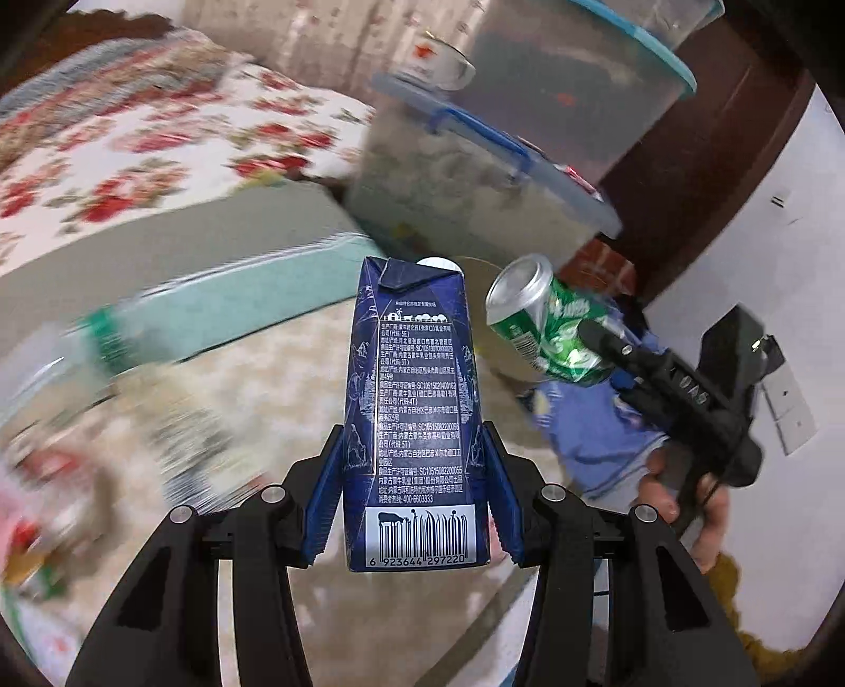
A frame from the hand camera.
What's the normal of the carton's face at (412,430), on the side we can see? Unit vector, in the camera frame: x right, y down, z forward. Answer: [0.16, -0.51, -0.84]
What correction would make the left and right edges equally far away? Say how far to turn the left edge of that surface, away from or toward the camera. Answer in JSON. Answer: {"turn": "away", "degrees": 8}
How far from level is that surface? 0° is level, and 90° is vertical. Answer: 20°
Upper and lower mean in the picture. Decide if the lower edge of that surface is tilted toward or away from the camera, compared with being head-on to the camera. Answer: toward
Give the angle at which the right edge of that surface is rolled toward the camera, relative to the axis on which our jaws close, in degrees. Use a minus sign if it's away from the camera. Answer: -7
